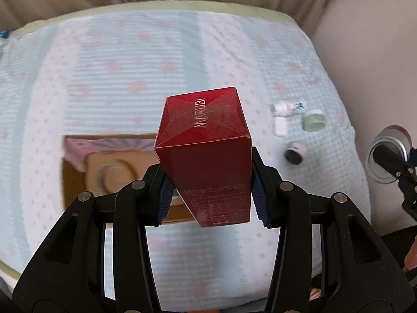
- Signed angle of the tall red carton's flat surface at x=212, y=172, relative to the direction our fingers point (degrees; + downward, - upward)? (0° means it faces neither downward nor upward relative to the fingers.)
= 13
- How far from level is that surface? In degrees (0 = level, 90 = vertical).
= 57 deg
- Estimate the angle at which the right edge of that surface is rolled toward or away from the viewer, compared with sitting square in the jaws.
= 2 deg away from the viewer
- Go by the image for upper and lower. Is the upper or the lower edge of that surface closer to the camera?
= The upper edge
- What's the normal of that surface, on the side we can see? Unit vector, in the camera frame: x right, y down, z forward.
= x=0.02, y=0.70, z=-0.72
